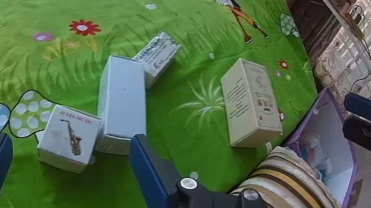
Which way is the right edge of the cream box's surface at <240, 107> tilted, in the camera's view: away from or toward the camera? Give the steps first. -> Normal (right, down, forward): [-0.87, -0.17, -0.47]
Result: Toward the camera
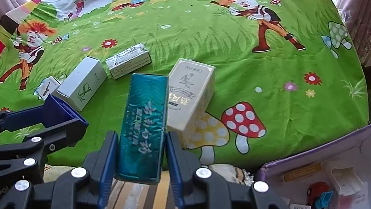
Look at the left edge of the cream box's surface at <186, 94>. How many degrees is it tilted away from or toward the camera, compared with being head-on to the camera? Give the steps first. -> Normal (right, down, forward): [-0.10, -0.55, -0.83]
Result: Away from the camera by 7°
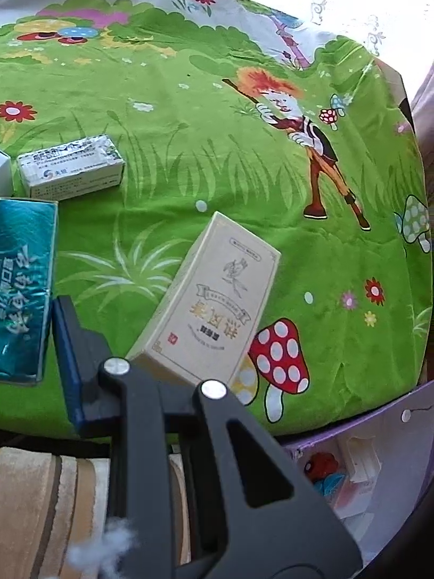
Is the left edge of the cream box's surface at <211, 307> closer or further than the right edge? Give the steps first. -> Normal (right, down, forward): [0.40, -0.36, -0.84]
Result: Closer
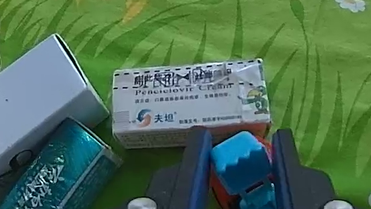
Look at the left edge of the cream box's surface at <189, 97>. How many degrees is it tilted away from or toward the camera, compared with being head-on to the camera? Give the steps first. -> Normal (right, down, forward): [-0.07, -0.37, -0.93]
Result: Away from the camera by 4°
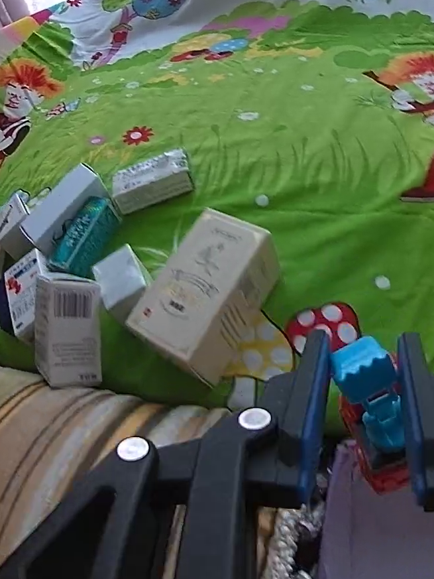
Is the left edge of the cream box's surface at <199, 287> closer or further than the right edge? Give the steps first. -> Normal (right, down, forward): [-0.30, -0.49, -0.82]
Result: Further
